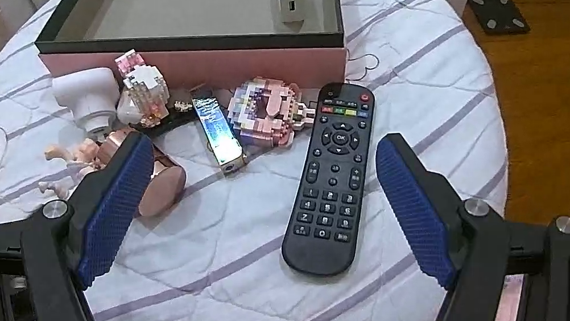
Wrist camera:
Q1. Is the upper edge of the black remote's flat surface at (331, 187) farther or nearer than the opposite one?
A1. farther

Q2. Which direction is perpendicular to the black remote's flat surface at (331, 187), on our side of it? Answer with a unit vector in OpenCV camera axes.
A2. [-0.05, -0.47, -0.88]

